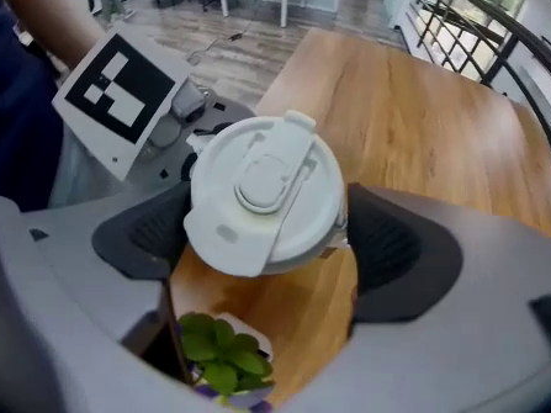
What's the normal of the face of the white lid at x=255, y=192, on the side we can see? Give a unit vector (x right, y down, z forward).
x=0.03, y=-0.11, z=-0.99
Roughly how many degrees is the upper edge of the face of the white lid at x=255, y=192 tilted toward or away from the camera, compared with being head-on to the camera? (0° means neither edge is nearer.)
Away by 10°
